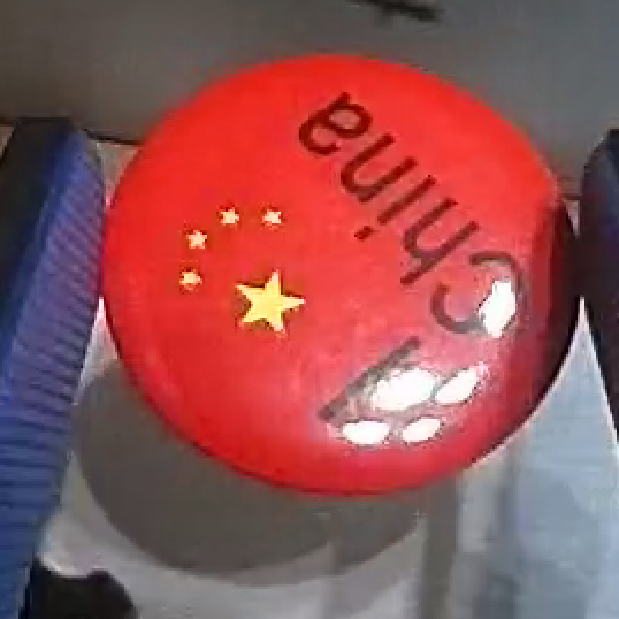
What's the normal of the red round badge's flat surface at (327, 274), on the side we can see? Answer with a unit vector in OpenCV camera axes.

[-0.01, -0.35, -0.94]

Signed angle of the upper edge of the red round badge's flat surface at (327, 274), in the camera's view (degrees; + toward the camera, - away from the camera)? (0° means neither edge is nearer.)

-22

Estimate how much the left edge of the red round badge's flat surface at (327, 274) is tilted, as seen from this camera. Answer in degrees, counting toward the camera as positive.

0

